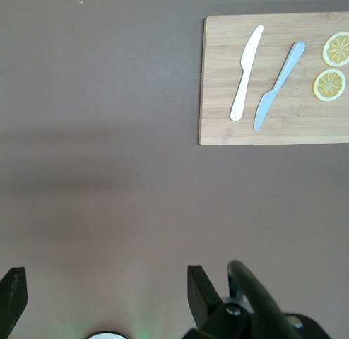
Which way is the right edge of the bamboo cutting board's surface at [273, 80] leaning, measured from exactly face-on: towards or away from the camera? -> away
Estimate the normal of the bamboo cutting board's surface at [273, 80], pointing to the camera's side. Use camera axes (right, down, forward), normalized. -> (0.17, 0.24, -0.96)
